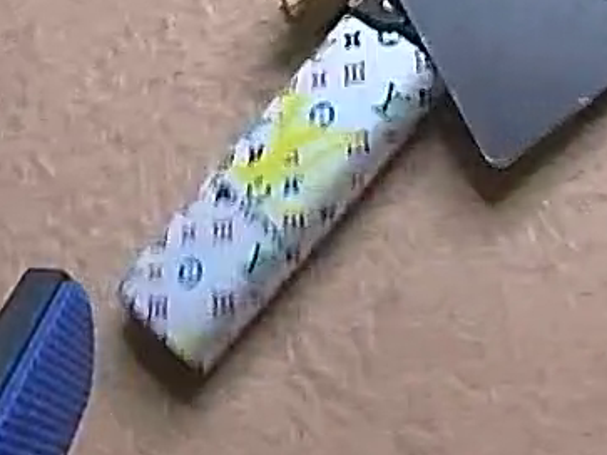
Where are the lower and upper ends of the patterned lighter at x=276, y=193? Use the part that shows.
x=146, y=349 and x=406, y=35
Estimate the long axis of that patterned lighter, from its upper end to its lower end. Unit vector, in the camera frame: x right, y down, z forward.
(-0.63, 0.77, 0.01)
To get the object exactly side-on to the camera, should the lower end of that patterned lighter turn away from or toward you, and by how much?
0 deg.
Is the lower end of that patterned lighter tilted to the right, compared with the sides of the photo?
No.
